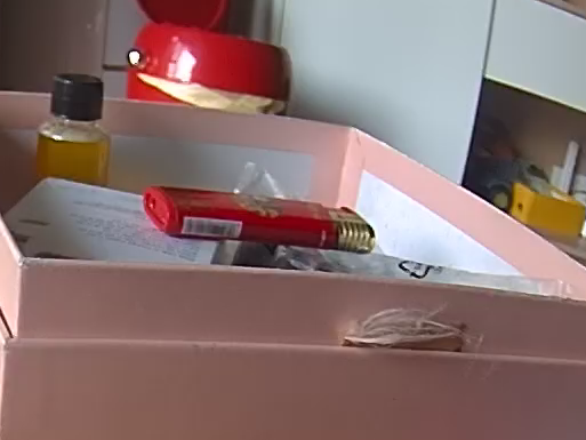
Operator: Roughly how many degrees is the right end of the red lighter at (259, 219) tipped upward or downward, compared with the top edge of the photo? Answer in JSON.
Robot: {"direction": "down", "degrees": 6}
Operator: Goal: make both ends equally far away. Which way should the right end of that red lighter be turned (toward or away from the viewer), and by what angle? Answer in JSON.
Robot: {"turn": "toward", "degrees": 28}
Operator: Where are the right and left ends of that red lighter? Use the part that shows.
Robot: (375, 234) and (142, 209)
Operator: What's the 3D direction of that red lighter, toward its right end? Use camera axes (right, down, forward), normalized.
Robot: [0.87, 0.07, 0.50]
